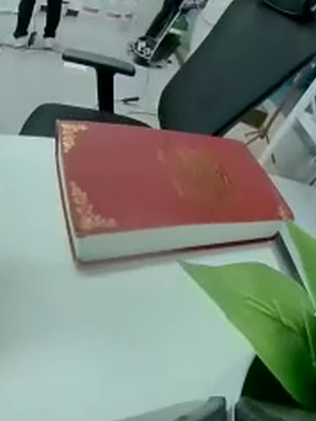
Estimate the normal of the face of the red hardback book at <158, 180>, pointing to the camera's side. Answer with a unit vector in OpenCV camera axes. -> (0.26, -0.67, -0.69)
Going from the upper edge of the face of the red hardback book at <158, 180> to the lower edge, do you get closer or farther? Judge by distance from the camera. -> Closer.
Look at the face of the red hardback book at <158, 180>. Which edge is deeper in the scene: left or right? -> The right edge.
